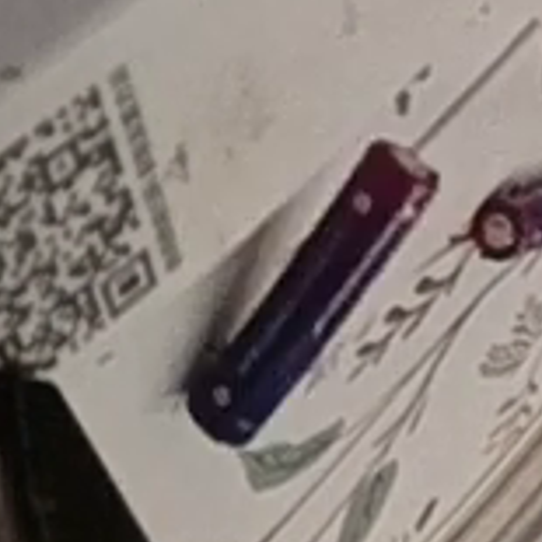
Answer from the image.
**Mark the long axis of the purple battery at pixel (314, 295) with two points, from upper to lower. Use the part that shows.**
(413, 152) and (208, 434)

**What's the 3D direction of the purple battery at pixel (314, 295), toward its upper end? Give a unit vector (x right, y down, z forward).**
(0.55, -0.78, -0.29)

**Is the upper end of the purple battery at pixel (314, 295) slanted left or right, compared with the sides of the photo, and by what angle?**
36 degrees right

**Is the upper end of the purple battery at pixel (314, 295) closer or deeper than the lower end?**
closer

